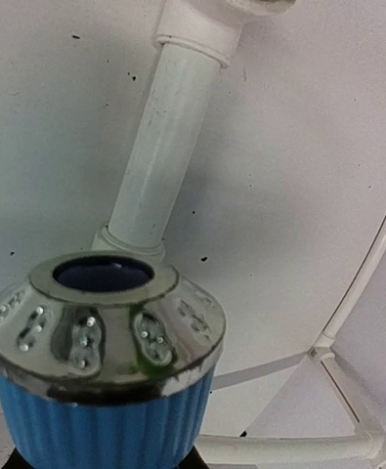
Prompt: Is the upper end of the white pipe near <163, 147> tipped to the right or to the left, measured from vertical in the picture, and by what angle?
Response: Right by 17°

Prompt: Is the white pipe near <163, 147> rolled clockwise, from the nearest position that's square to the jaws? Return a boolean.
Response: True

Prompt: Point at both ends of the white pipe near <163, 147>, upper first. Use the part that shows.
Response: <192, 49> and <132, 245>

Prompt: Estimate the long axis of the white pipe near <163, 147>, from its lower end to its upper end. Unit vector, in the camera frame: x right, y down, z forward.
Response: [0.35, -0.88, -0.32]

